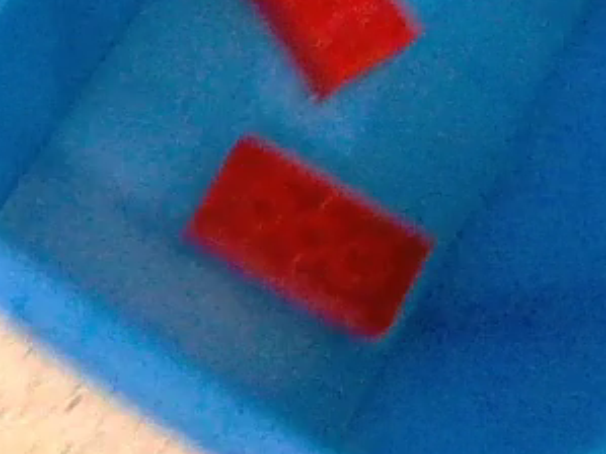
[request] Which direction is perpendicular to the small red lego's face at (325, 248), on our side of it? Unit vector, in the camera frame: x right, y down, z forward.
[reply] [0.24, -0.16, -0.96]
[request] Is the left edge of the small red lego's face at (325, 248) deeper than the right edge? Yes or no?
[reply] No
